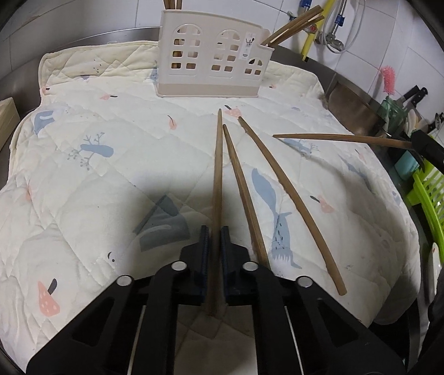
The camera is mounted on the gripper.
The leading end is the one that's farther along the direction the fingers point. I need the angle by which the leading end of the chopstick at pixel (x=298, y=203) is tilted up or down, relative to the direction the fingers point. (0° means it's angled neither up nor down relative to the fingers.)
up by 40 degrees

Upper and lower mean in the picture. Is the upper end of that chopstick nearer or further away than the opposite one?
further away

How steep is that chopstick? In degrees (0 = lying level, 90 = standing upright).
0 degrees

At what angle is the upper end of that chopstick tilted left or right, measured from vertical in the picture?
left by 30 degrees

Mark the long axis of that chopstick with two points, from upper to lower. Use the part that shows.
(x=239, y=116) and (x=343, y=295)

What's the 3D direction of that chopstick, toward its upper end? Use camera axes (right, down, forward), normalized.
x=-0.35, y=-0.79, z=0.51

